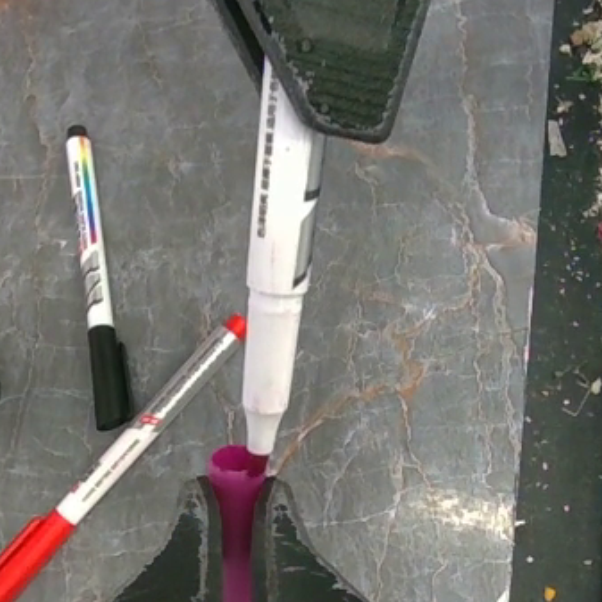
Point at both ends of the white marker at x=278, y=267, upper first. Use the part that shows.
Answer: x=297, y=64 and x=261, y=454
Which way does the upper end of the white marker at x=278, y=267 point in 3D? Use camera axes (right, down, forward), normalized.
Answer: x=0.10, y=-0.94, z=-0.34
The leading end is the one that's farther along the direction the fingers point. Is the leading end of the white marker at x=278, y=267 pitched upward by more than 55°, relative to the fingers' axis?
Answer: Yes
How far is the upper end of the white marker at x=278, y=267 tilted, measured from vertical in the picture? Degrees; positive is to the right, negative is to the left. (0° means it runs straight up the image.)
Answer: 5
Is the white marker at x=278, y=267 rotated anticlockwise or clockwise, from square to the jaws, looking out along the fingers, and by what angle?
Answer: Clockwise by 5°
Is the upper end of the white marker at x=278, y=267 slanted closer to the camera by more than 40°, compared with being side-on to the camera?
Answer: No
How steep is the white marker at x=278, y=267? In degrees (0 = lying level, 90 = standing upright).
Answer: 44°
